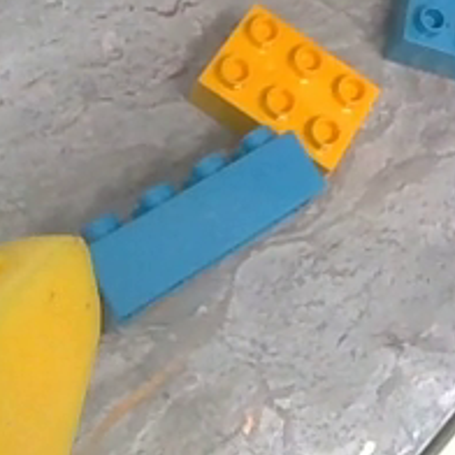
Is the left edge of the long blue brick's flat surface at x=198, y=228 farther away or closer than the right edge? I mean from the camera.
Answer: Closer.
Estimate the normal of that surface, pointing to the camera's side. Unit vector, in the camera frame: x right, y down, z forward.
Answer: [0.19, -0.16, -0.97]
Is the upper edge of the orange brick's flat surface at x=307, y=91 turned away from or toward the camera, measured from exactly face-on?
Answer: Away.
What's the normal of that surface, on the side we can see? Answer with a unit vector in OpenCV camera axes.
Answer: [0.14, -0.17, -0.98]
